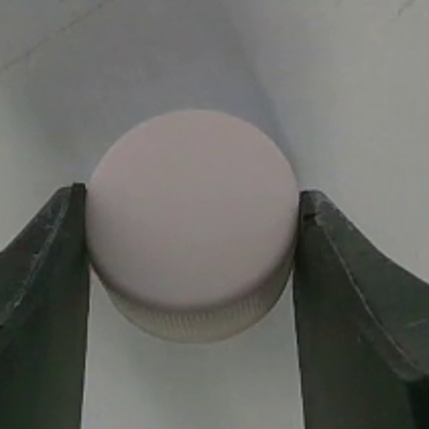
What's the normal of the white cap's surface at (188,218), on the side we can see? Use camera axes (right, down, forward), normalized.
x=-0.02, y=-0.25, z=-0.97
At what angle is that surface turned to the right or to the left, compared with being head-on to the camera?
Left by 3 deg
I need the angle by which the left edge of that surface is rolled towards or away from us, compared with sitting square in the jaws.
Away by 1 deg
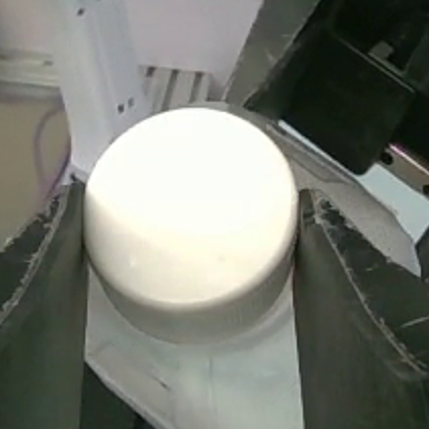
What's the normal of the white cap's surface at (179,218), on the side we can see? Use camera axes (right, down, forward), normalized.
x=-0.07, y=-0.49, z=-0.87
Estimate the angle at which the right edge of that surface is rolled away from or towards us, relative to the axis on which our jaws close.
Towards by 4 deg
